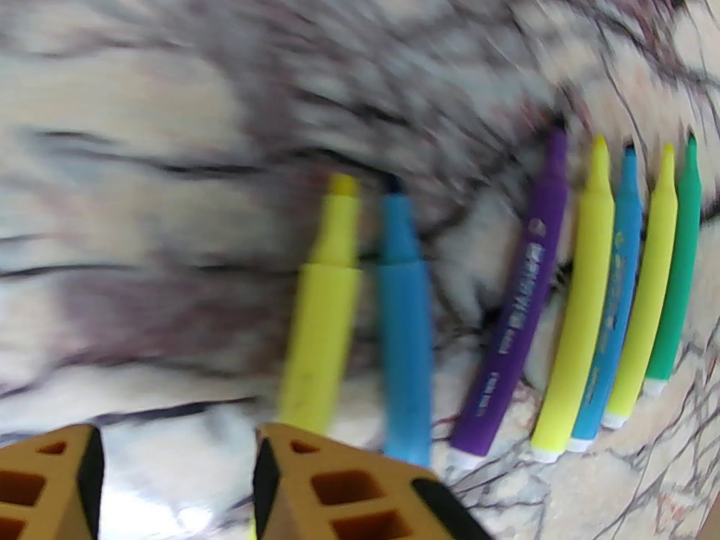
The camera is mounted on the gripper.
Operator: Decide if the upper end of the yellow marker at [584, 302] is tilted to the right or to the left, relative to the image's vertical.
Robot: Right.
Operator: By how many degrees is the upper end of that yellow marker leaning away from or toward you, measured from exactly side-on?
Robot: 1° away.
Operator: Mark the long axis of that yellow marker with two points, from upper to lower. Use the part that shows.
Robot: [595, 137] and [544, 461]
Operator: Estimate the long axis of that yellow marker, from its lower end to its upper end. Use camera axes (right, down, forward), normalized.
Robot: [0.16, -0.99, 0.04]
